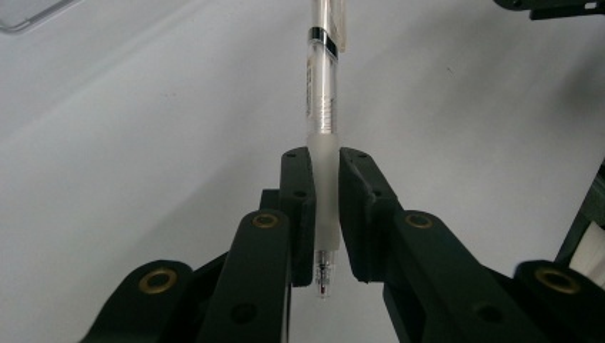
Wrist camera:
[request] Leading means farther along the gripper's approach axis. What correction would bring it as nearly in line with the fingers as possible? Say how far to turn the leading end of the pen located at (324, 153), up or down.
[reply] turn it down by 73°
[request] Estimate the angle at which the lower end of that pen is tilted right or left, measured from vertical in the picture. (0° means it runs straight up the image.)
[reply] right by 2°
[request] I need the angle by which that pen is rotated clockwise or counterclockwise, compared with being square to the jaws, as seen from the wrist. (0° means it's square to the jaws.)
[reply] counterclockwise by 2°
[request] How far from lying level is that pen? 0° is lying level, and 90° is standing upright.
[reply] 15°
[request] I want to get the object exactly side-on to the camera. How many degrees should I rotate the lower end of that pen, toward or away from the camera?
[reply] turn it away from the camera by 4°
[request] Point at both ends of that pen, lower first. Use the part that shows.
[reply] (328, 298) and (320, 0)
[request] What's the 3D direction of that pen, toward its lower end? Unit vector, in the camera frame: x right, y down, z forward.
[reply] [0.03, 1.00, 0.01]
